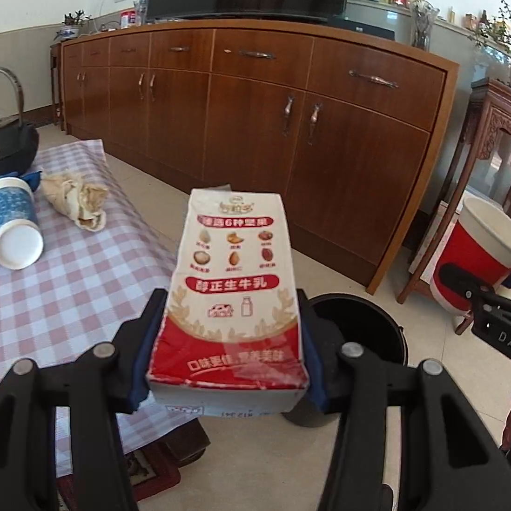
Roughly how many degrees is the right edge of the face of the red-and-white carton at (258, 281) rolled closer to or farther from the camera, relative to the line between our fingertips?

2 degrees closer

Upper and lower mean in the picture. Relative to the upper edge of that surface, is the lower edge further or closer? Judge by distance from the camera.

Closer

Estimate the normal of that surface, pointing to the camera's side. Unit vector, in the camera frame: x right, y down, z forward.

[0.05, -0.69, -0.72]

